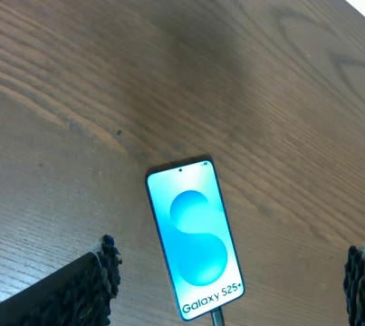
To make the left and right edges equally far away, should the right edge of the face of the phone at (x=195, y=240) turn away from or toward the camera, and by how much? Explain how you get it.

Normal (right, down, forward): x=0.23, y=-0.08, z=-0.97
Result: turn it 16 degrees toward the camera

